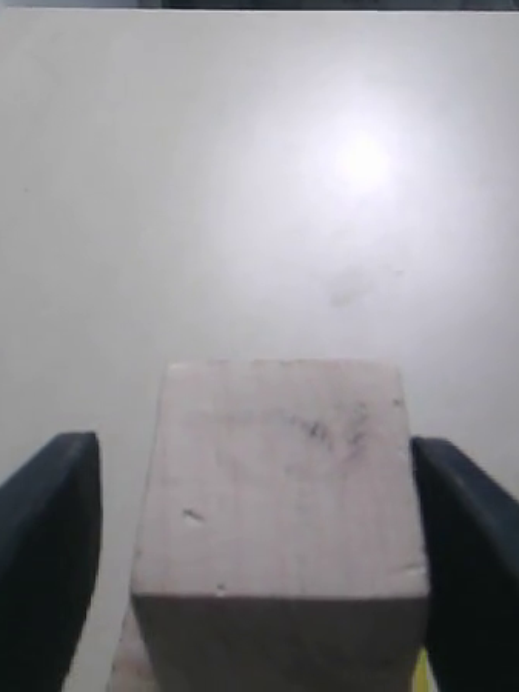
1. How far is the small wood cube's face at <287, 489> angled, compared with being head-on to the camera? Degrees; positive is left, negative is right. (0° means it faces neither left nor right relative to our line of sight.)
3
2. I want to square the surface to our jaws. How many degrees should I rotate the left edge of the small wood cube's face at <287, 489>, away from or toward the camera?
turn it toward the camera by 4 deg
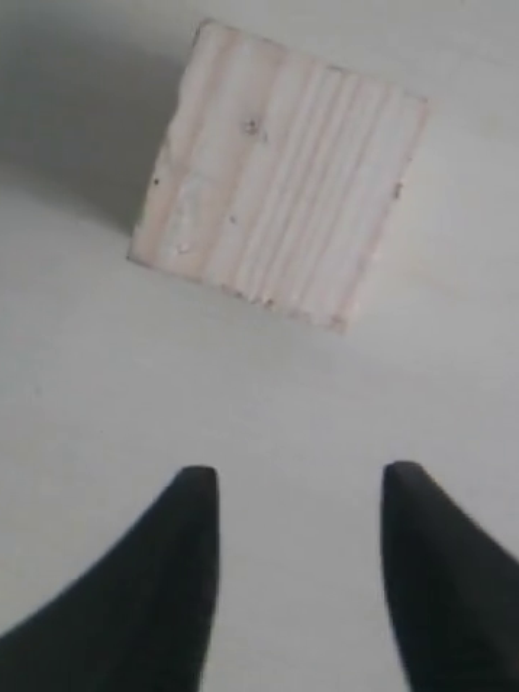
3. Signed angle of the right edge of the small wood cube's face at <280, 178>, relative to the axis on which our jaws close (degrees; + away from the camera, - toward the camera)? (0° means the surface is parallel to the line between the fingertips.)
-1
